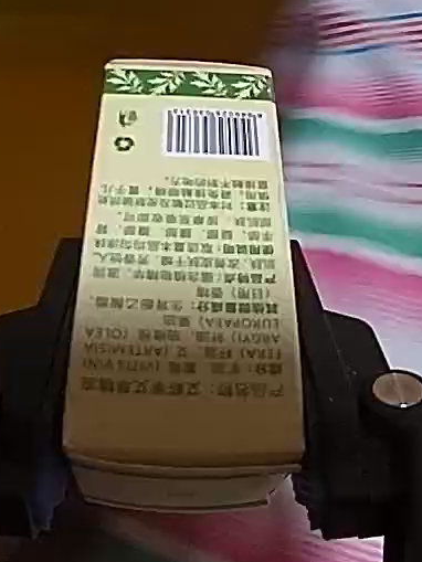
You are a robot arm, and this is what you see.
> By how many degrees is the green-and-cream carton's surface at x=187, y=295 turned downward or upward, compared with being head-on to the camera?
28° upward
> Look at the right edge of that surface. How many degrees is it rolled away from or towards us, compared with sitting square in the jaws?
1° towards us
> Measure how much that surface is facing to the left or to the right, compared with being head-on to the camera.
0°
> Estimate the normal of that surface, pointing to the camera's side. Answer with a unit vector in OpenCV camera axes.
(0.03, -0.49, -0.87)
